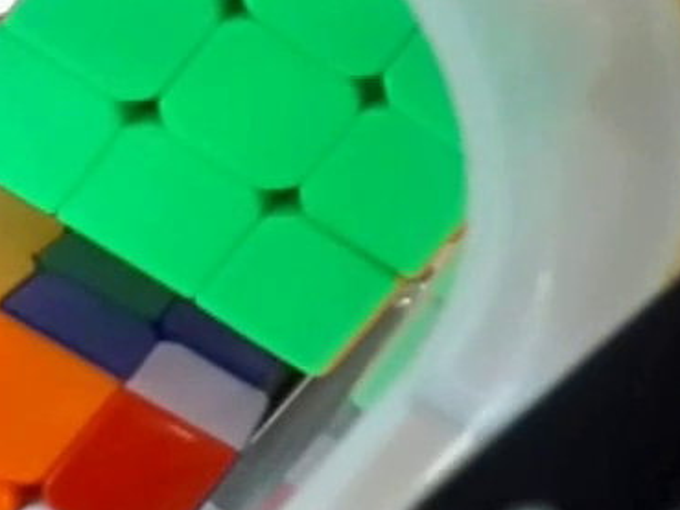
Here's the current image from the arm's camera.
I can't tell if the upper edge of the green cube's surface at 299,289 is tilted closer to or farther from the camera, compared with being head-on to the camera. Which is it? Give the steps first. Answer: Normal (right, down, forward): x=-0.24, y=0.51, z=-0.83
Result: Closer
